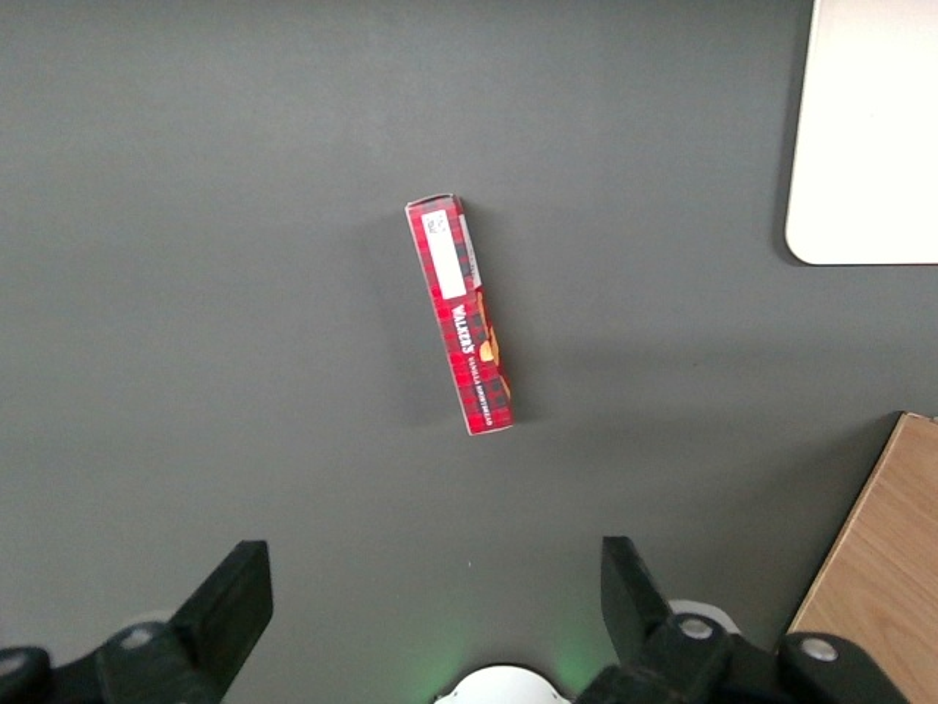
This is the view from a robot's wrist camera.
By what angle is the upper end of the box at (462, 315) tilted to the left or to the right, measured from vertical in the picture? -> Left by 15°.
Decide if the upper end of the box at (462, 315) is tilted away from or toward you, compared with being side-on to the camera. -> Toward.
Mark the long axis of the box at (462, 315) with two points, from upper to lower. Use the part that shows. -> (431, 196) and (493, 431)
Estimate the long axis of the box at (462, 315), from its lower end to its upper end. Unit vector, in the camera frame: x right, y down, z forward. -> (-0.25, -0.95, -0.21)
